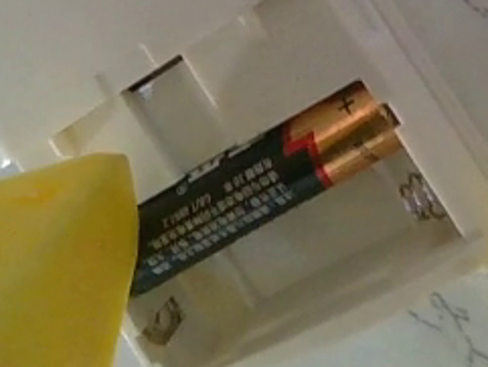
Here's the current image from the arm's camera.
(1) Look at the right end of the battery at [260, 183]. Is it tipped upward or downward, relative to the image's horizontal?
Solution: up
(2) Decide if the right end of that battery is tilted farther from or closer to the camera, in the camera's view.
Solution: closer
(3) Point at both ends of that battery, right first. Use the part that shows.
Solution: [390, 107] and [118, 264]
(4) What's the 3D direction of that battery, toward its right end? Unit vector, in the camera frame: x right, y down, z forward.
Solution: [0.74, -0.40, -0.55]
